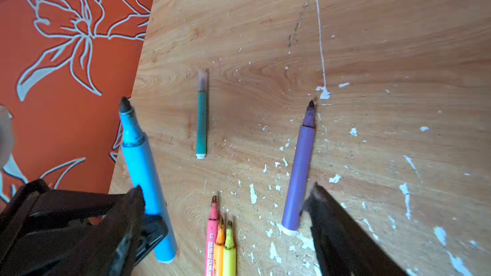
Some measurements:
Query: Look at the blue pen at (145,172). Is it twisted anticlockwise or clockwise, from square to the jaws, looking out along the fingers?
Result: Anticlockwise
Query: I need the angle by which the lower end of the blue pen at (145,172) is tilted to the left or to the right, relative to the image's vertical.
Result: 21 deg to the right
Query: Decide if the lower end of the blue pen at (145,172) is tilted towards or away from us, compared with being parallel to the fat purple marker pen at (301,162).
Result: Away from us
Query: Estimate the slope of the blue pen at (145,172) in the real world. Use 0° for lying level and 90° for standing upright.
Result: 37 deg
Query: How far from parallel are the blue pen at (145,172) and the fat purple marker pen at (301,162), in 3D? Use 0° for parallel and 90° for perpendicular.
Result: 38 deg
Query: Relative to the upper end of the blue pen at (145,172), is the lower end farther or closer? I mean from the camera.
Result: Farther
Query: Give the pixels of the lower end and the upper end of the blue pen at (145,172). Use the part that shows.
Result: (177,257) and (117,99)
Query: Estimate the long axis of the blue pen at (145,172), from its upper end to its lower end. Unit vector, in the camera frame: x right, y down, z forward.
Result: (0.16, 0.79, 0.59)
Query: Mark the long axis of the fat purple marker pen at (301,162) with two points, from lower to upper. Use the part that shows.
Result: (288,233) and (312,101)
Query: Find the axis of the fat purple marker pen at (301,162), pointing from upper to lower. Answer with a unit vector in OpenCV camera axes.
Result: (-0.24, 0.96, 0.11)
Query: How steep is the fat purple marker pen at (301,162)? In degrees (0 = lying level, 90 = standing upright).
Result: 1 deg
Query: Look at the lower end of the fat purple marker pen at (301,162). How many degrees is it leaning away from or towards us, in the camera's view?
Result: 8 deg away from us
